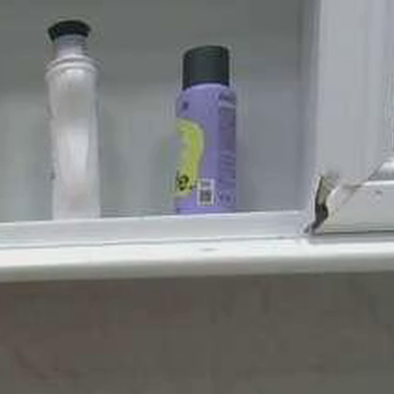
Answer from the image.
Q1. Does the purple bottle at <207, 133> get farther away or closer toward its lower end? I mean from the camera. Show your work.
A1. Ends: lower <206, 213>; upper <207, 46>
Axis, upper to lower (right, down, forward): x=0.02, y=0.97, z=-0.25
Result: closer

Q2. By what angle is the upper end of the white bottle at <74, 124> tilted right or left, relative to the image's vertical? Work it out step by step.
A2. Ends: upper <70, 20>; lower <78, 218>
Result: left by 2°

